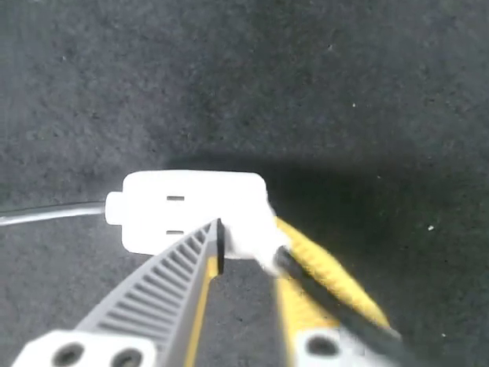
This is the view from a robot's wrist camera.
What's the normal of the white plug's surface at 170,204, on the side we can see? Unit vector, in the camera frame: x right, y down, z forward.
[-0.09, 0.07, -0.99]
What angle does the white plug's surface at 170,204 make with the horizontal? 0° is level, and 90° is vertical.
5 degrees
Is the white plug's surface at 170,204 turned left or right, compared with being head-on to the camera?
left
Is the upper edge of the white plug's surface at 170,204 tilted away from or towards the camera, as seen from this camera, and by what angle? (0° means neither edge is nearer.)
8 degrees towards the camera
